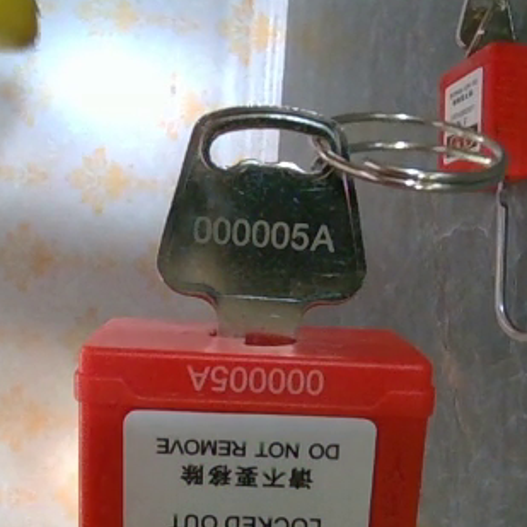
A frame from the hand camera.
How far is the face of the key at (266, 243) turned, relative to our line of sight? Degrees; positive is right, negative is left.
-1

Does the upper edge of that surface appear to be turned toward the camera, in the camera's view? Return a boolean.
False

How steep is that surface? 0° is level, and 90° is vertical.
75 deg

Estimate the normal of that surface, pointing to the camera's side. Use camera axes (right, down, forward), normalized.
(-0.03, -0.13, -0.99)

